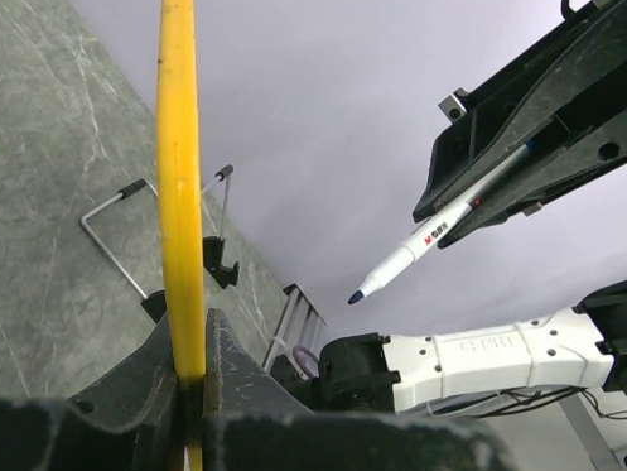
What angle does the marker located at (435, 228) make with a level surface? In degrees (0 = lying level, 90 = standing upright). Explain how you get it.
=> Ends: left (350, 305); right (533, 141)
Axis, right to left (right, down, forward): (-0.69, 0.55, -0.47)
Up: (0.82, -0.50, -0.29)
Result: 45 degrees
